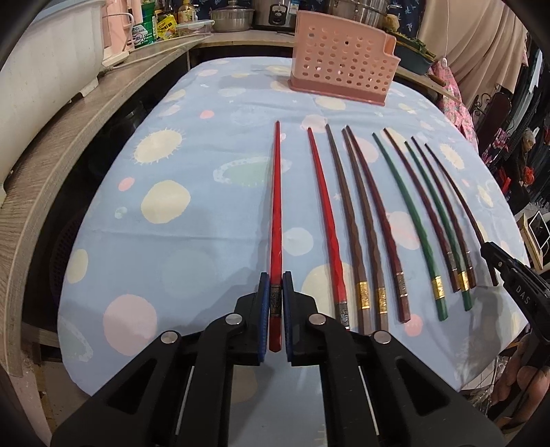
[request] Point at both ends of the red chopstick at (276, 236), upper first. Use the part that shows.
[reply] (277, 120) and (275, 351)
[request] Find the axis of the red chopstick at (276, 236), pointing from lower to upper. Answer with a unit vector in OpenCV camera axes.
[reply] [0.01, -0.80, 0.60]
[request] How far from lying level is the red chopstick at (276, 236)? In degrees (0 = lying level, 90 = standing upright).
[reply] 6 deg
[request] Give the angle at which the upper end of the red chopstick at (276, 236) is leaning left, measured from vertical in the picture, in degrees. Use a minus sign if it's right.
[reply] 0
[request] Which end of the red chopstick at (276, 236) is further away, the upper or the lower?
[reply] upper
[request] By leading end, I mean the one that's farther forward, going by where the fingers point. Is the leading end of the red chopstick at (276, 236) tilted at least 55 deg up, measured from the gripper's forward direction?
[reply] no
